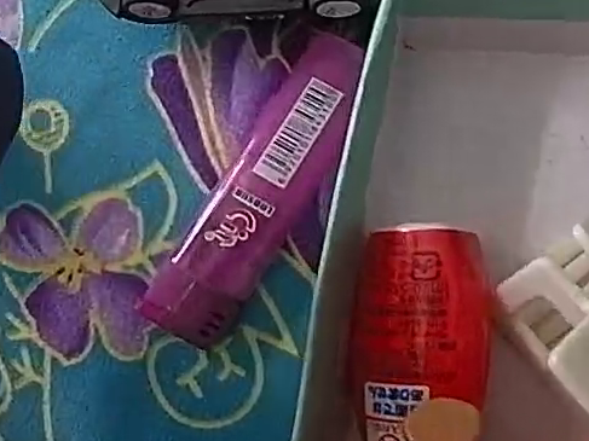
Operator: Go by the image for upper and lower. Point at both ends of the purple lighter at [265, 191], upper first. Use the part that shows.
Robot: [350, 41] and [175, 337]
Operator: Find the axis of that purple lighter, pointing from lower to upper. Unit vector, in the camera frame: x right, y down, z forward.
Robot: (0.48, -0.88, 0.06)
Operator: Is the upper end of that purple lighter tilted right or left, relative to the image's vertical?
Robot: Right
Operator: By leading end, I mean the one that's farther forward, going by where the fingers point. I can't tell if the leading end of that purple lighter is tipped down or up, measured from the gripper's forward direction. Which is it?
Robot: Up
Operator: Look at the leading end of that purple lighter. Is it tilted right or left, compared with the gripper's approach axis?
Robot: Right
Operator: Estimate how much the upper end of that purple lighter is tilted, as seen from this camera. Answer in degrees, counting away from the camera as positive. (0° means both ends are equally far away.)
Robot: 5
